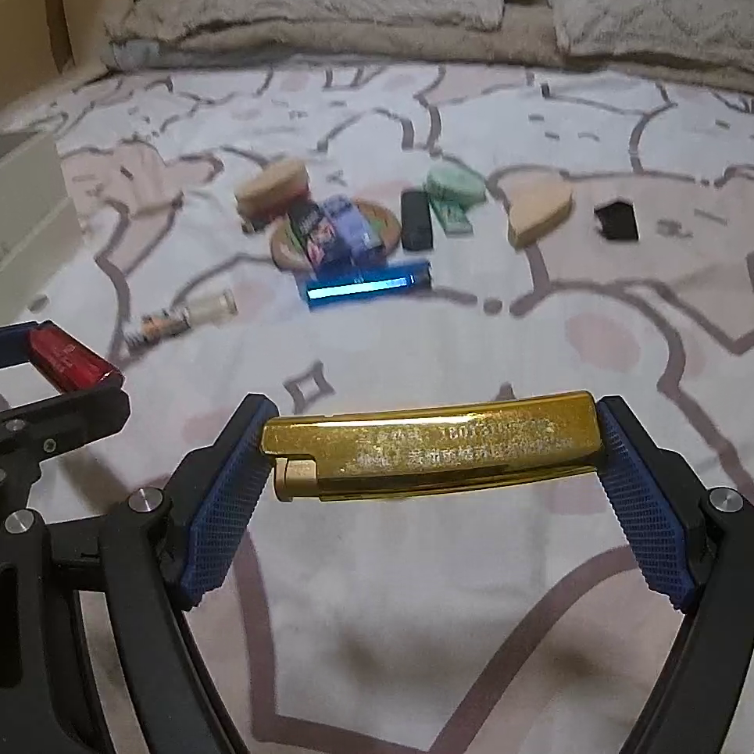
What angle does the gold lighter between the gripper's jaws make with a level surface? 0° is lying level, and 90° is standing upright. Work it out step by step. Ends: right (600, 430); left (262, 461)
Axis, left to right (right, down, forward): (1.00, -0.07, -0.03)
Up: (-0.11, -0.64, -0.76)
Result: 2°
